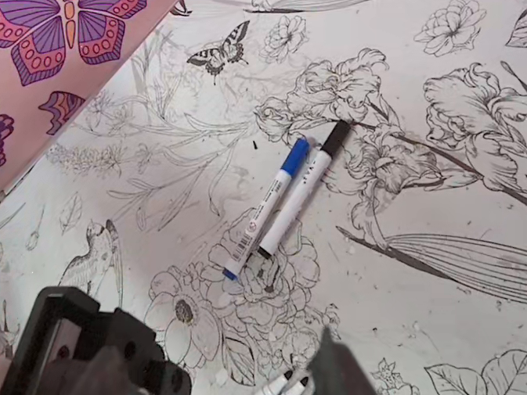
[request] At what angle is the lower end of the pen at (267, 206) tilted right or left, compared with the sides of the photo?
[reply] 30° left.
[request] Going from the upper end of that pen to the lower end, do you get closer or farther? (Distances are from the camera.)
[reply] Closer.
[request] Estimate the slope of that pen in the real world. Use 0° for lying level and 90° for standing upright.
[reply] 1°.
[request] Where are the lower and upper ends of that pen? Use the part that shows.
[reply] (226, 276) and (305, 139)
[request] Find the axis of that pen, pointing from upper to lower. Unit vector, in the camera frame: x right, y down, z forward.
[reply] x=-0.53, y=0.83, z=-0.17
